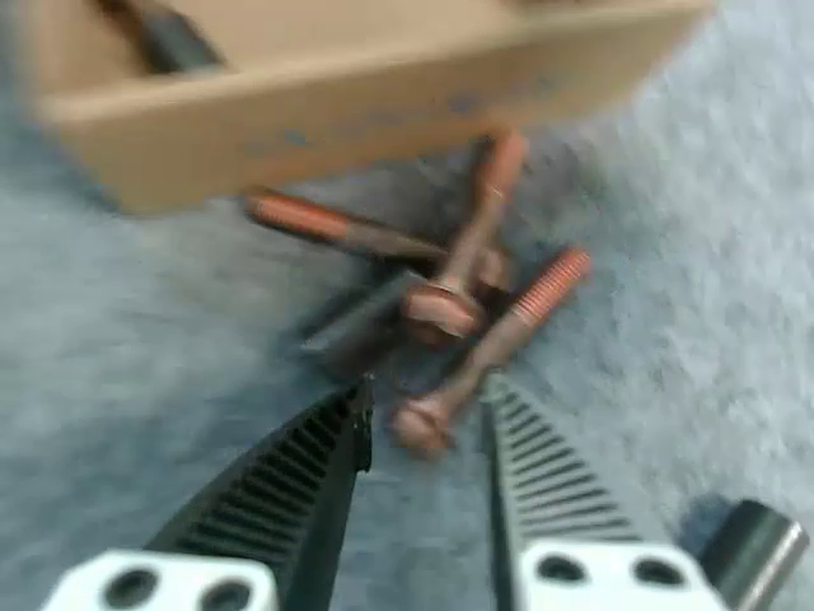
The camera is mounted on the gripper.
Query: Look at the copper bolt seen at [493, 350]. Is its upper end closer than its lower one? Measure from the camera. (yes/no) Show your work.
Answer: Ends: upper [586, 252]; lower [403, 446]
Axis, lower to upper (right, down, forward): x=0.68, y=-0.64, z=0.35
Result: No.
